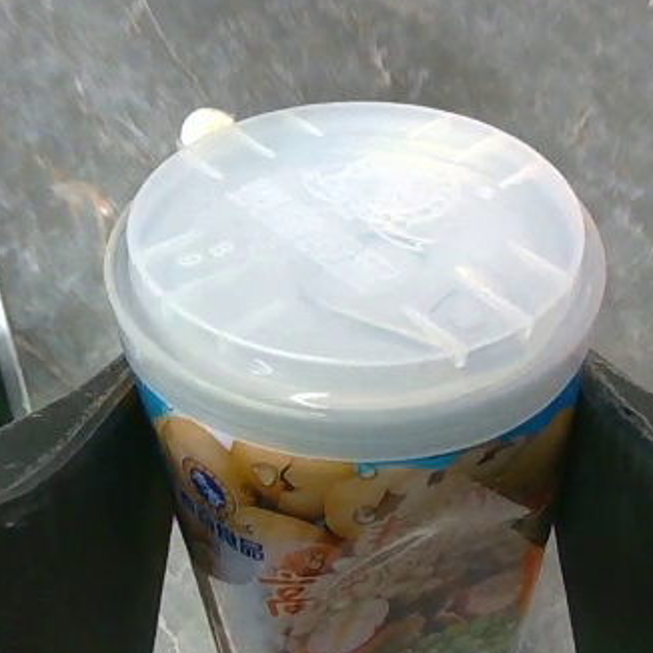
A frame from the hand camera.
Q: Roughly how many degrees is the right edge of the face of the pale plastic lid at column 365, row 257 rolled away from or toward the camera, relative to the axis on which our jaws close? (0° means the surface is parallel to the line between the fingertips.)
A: Away from the camera by 1 degree
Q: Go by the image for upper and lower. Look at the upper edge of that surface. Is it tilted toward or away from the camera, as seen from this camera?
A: Away from the camera
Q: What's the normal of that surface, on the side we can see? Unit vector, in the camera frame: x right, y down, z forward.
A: x=-0.02, y=-0.66, z=-0.75
